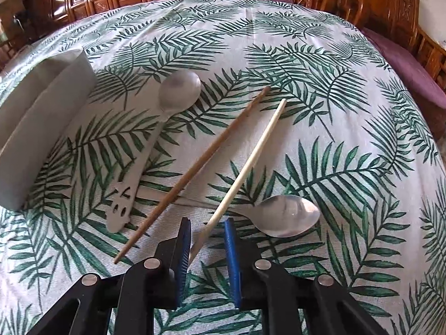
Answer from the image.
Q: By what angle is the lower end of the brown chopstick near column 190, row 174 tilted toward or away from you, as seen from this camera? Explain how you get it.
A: Ends: lower column 114, row 263; upper column 269, row 86
Axis, upper to lower (right, down, forward): x=-0.57, y=0.70, z=-0.43
Result: 26° toward
